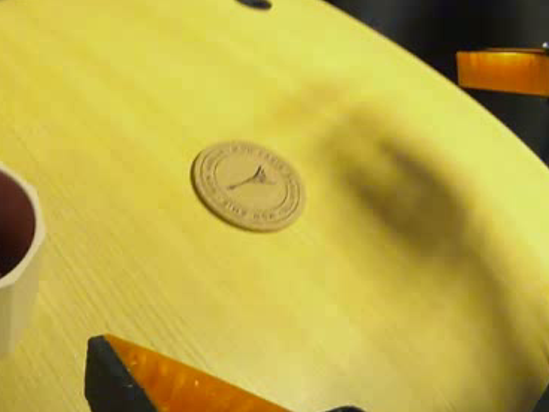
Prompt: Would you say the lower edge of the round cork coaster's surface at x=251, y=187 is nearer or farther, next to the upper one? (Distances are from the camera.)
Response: Nearer

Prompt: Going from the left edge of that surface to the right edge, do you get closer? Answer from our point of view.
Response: No

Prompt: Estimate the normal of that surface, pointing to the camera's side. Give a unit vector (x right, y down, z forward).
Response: x=0.43, y=-0.61, z=-0.67

